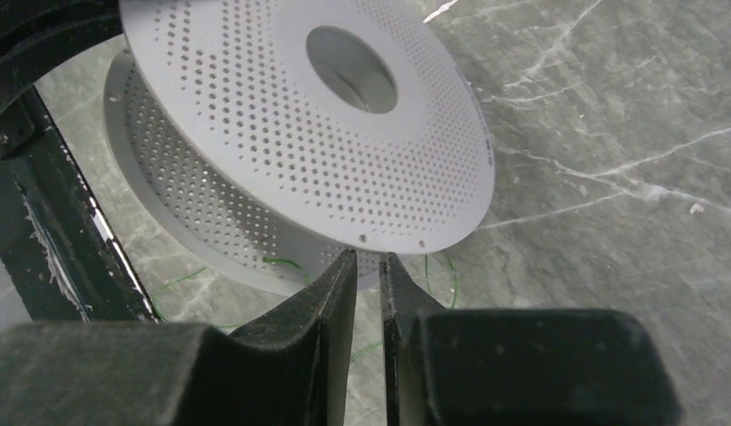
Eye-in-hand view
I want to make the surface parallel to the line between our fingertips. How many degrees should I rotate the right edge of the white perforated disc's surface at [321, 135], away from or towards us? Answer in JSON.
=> {"turn": "towards", "degrees": 36}
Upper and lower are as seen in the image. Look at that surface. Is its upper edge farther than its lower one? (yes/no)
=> yes
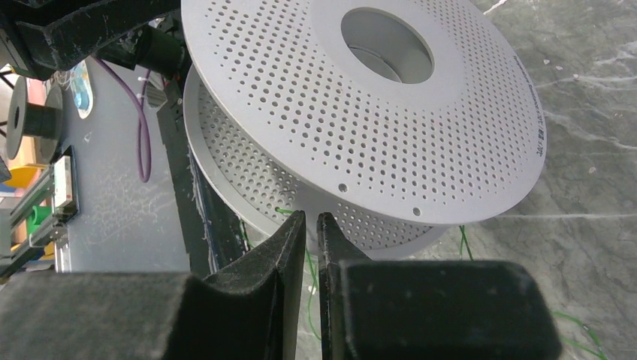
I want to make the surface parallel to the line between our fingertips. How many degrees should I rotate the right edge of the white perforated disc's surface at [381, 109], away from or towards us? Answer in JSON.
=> {"turn": "towards", "degrees": 21}
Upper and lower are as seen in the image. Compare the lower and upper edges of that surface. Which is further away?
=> upper
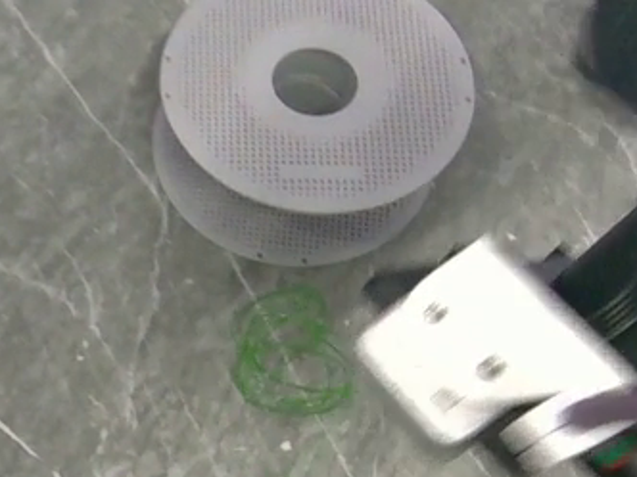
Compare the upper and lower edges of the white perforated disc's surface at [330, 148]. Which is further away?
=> upper
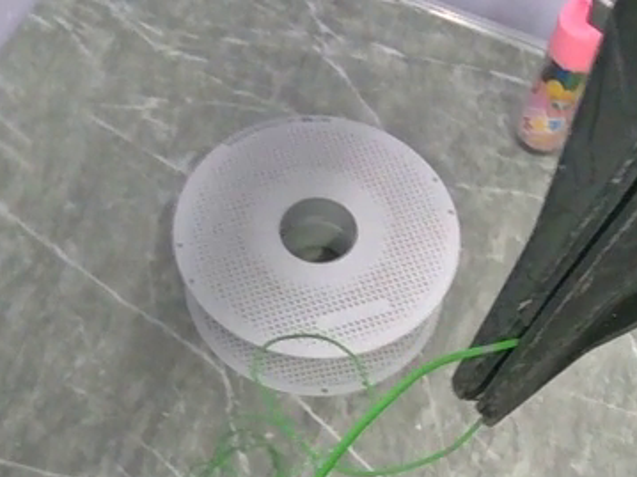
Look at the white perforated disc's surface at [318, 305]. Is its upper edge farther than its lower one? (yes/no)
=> yes
